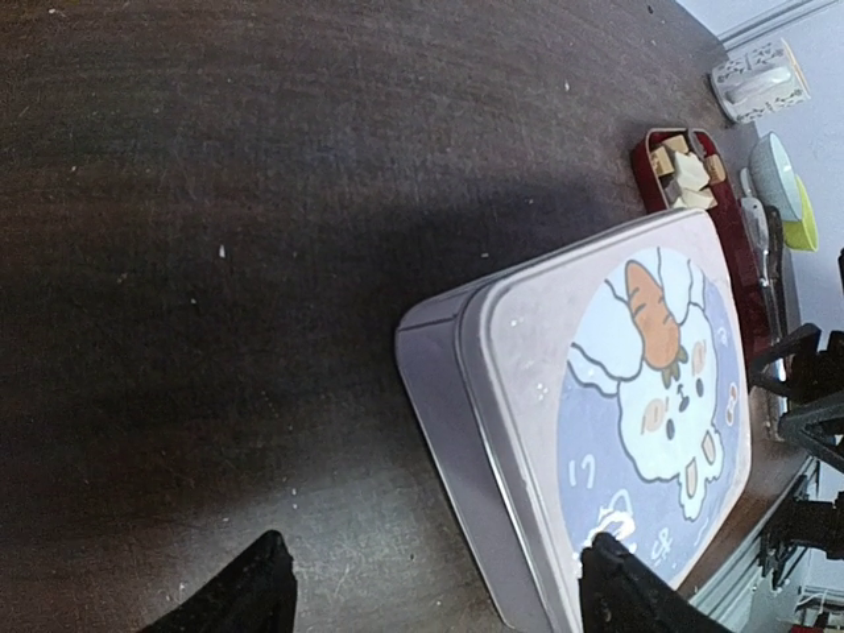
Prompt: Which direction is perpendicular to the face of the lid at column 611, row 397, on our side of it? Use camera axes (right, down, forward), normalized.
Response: x=0.43, y=-0.13, z=-0.89

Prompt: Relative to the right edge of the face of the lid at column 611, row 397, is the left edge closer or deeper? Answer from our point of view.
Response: Closer.

